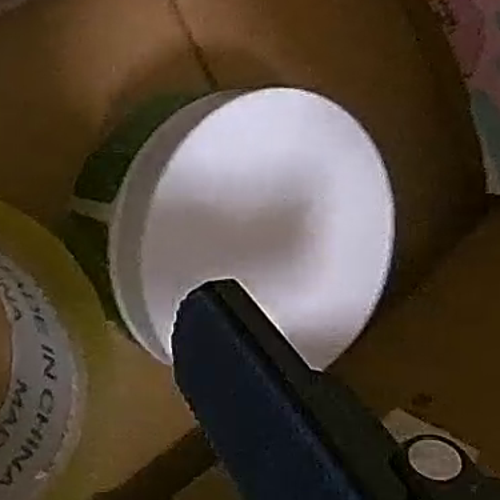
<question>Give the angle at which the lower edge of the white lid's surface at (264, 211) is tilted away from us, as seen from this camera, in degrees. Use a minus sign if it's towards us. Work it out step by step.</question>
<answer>Normal (right, down, forward): (0.51, 0.11, -0.85)
Result: 4</answer>
